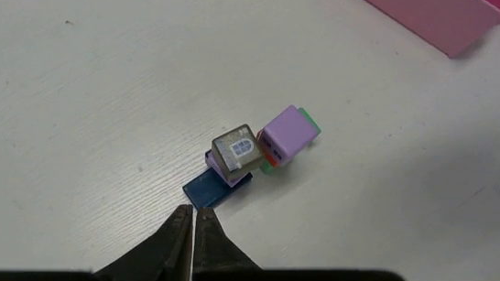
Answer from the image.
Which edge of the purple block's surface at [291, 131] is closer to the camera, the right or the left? the left edge
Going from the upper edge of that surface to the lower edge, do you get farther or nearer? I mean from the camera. nearer
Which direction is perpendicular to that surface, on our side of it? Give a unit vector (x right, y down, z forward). x=0.10, y=-0.29, z=-0.95
